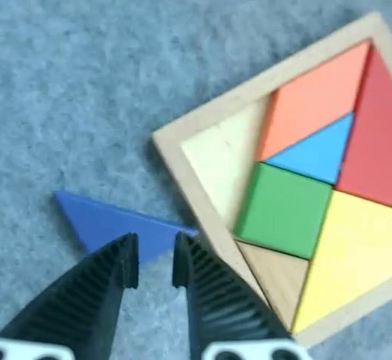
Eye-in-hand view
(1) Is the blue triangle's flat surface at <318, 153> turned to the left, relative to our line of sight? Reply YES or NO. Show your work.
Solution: Normal (right, down, forward): (0.18, 0.01, -0.98)
Result: NO
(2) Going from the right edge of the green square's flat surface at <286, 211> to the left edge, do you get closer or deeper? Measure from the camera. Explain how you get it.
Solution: Normal (right, down, forward): (0.18, 0.03, -0.98)
Result: Closer.
